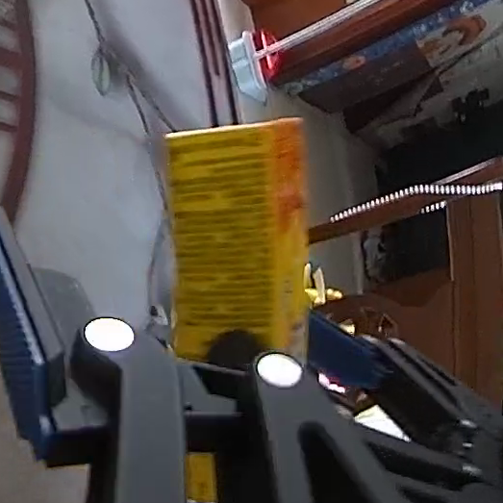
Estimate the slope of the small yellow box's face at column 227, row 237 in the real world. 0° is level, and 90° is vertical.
69 degrees
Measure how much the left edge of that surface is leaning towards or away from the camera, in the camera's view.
5 degrees away
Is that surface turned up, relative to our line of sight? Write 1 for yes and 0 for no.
0
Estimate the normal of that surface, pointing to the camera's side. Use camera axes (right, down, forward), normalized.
(-0.05, 0.20, -0.98)
